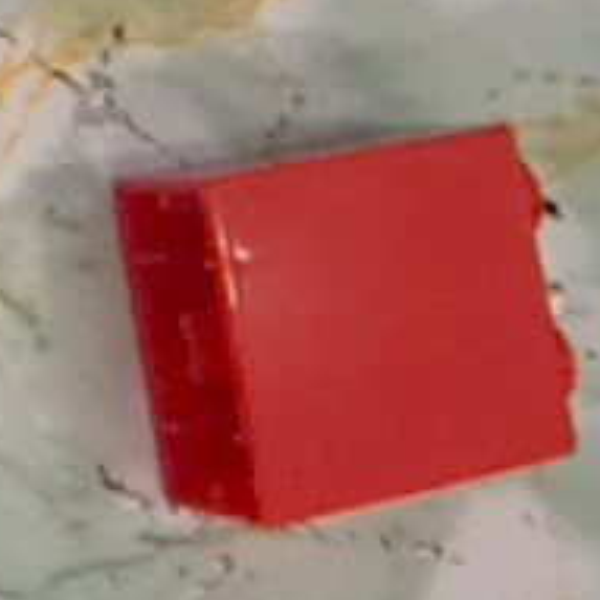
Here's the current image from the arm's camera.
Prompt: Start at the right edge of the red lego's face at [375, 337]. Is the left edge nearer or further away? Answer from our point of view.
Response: Nearer

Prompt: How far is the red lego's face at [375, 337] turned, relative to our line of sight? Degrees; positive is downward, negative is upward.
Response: 2

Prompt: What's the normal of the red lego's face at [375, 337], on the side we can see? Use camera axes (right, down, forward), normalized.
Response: x=0.62, y=0.02, z=-0.78

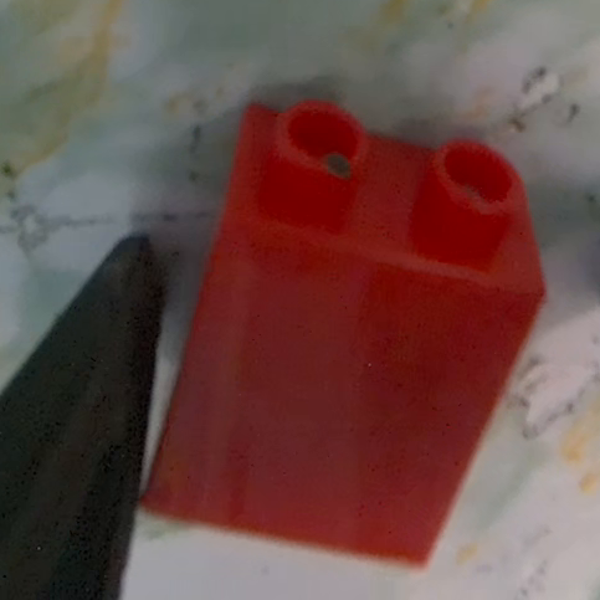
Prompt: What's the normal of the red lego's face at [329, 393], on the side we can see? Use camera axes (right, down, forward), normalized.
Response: x=-0.02, y=0.71, z=-0.71

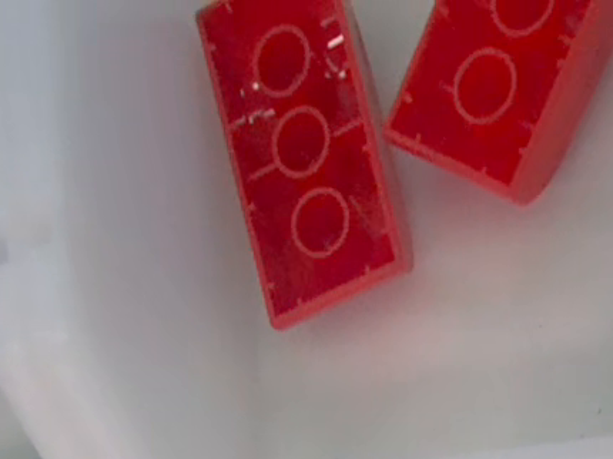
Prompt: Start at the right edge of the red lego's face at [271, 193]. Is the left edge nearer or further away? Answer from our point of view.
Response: Further away

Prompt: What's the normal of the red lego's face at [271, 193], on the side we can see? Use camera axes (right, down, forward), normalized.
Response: x=-0.29, y=-0.43, z=-0.85

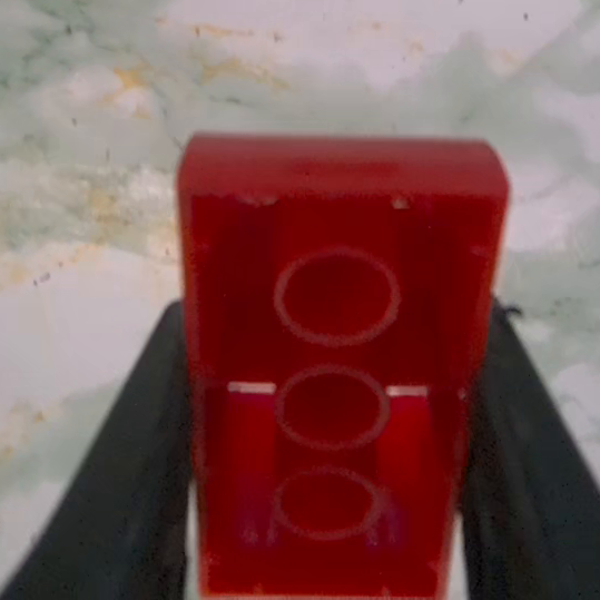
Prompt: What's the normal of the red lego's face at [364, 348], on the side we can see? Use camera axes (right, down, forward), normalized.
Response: x=-0.03, y=0.73, z=-0.68

